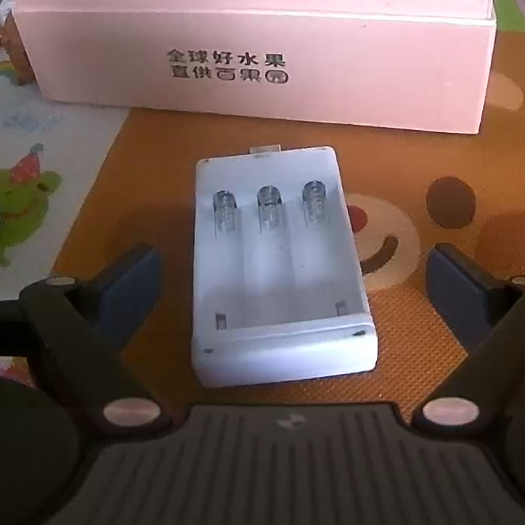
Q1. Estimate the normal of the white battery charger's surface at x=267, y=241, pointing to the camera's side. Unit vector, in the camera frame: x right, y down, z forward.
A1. [-0.11, -0.63, -0.77]

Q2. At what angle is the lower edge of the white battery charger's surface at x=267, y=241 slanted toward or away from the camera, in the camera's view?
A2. 41° toward

